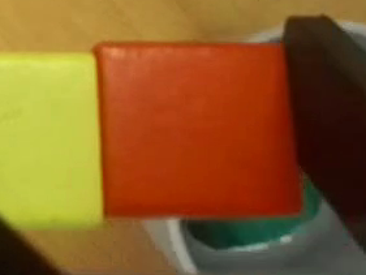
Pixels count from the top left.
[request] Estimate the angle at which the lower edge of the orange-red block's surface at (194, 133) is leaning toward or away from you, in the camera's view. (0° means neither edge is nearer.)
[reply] 1° toward.
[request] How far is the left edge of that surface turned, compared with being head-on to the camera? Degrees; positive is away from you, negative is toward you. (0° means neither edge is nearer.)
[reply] -18
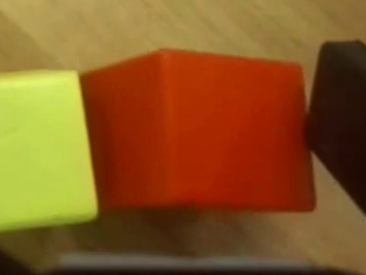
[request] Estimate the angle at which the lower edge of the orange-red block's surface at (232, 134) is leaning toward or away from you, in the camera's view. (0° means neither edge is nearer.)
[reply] 5° toward.
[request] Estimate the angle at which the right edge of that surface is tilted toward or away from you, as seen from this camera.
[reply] 29° away.
